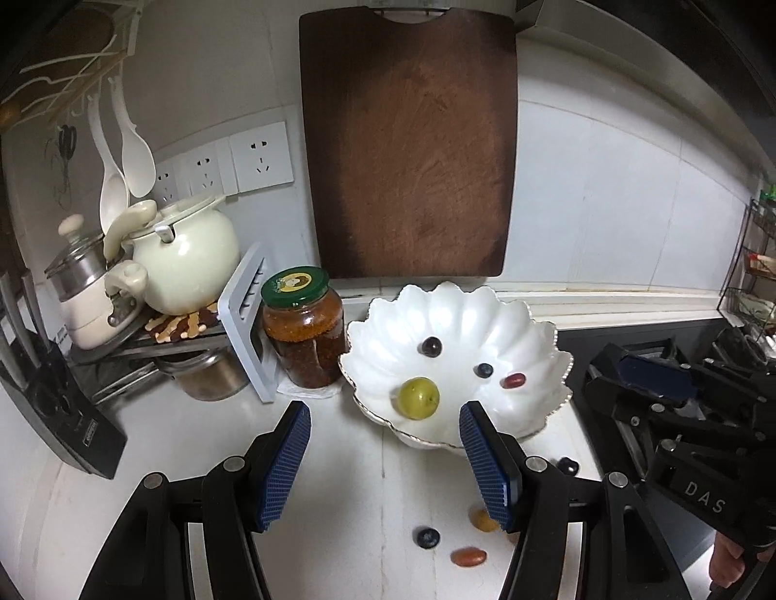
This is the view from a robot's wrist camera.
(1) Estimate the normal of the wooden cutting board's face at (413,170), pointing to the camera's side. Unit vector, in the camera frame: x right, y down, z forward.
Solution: [0.00, 0.53, -0.85]
